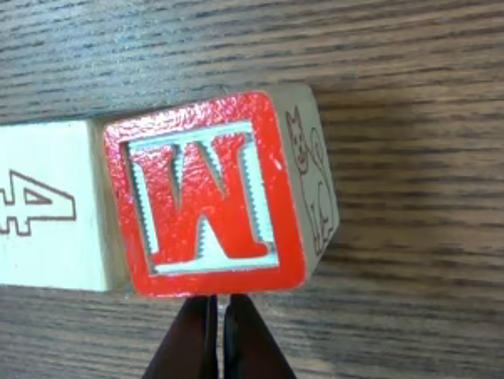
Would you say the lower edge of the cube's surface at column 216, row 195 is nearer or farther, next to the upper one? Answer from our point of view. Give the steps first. Normal (right, down, forward): [-0.30, 0.22, -0.93]
Result: Farther
